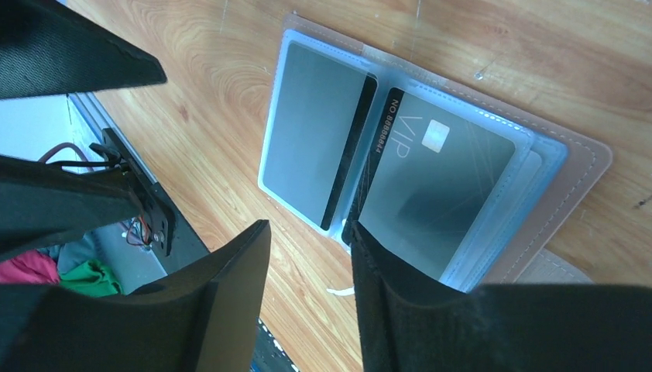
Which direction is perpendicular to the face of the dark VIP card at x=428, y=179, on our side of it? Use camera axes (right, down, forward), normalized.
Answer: (-0.67, 0.24, -0.70)
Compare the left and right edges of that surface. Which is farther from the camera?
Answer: Left
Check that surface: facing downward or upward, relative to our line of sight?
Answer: Down
